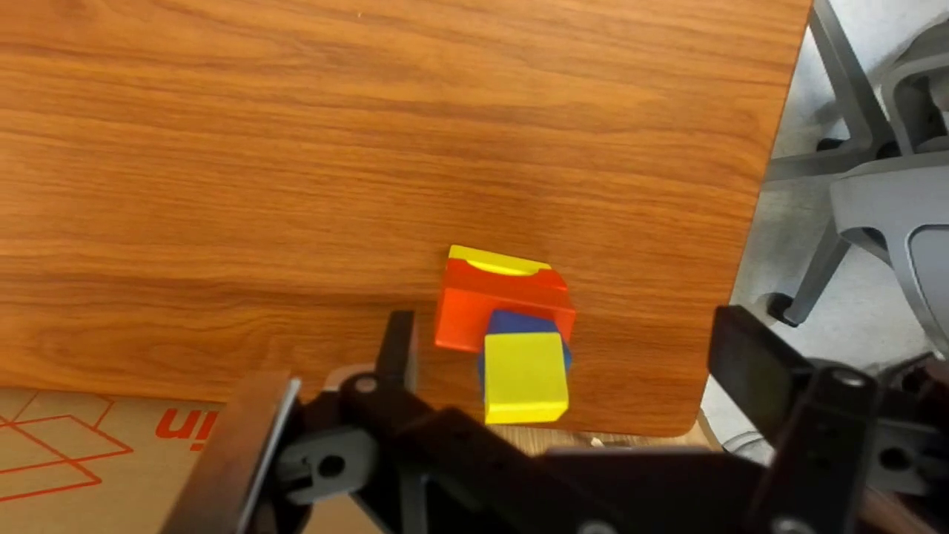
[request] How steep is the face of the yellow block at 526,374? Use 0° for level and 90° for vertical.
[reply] 56°
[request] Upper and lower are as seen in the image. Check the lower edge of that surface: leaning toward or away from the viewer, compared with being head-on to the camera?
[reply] toward the viewer
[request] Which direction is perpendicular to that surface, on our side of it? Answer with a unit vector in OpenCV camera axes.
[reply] [0.02, -0.62, -0.78]
